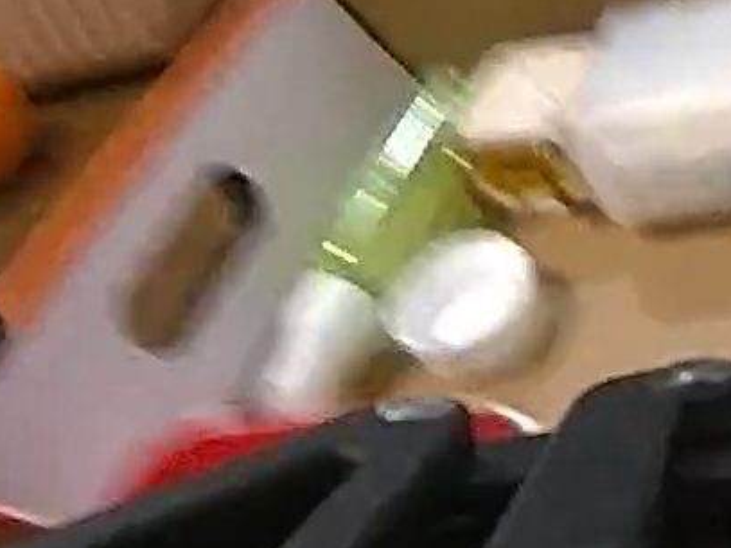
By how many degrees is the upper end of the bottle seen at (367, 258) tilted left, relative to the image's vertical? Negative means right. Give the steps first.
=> Ends: upper (460, 100); lower (278, 418)
Result: -30
